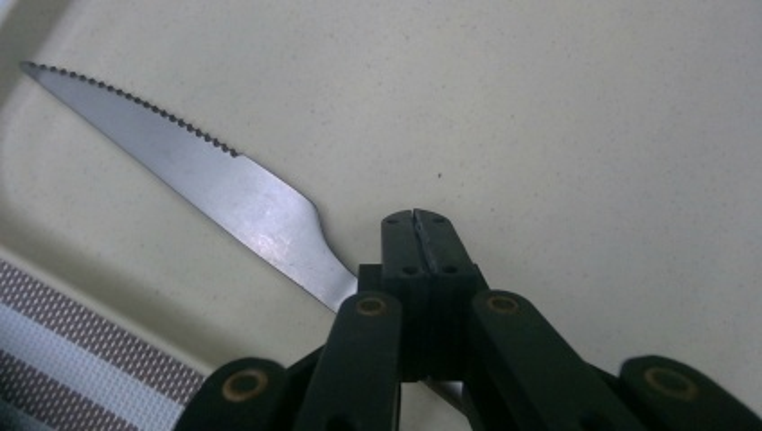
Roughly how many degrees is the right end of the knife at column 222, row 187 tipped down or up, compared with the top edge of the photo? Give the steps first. Ends: right column 357, row 288; left column 37, row 49
Result: Down by 37°.
